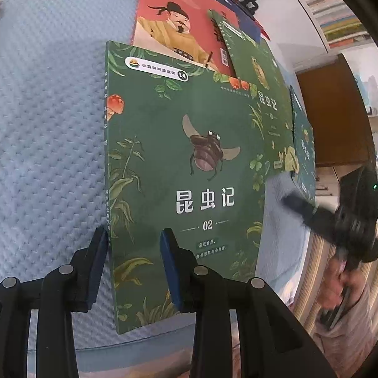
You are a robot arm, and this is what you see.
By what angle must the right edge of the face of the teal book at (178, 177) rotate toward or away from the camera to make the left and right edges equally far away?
Turn it toward the camera by 33 deg.
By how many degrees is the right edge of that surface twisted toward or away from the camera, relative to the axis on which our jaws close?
Away from the camera by 18 deg.
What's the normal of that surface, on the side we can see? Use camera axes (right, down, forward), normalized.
x=0.59, y=0.02, z=-0.81
